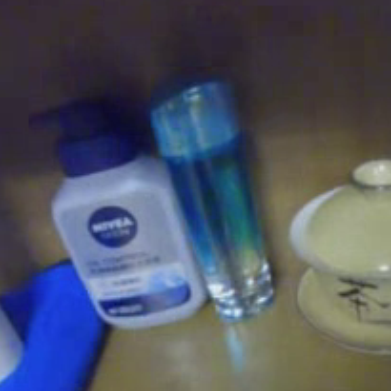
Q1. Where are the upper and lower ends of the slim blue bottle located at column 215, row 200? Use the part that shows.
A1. column 183, row 86 and column 250, row 316

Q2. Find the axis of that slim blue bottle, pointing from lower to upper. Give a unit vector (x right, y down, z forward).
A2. [-0.24, -0.85, -0.48]

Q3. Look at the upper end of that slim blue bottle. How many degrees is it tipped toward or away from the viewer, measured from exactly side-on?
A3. Toward the viewer by 31°

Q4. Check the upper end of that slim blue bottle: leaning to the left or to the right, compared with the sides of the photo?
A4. To the left

